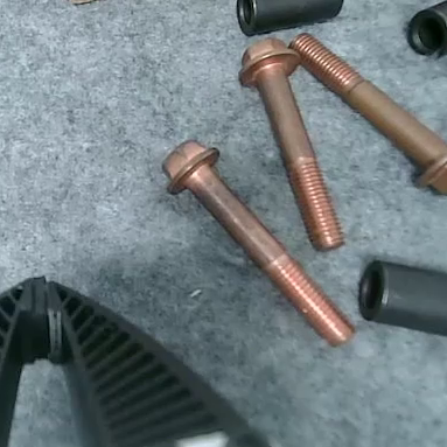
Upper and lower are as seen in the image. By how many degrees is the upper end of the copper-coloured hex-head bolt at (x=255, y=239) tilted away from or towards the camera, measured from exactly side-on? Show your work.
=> Ends: upper (x=174, y=149); lower (x=347, y=341)
Axis, lower to upper (right, down, forward): (-0.65, -0.76, 0.10)
Result: 3° away
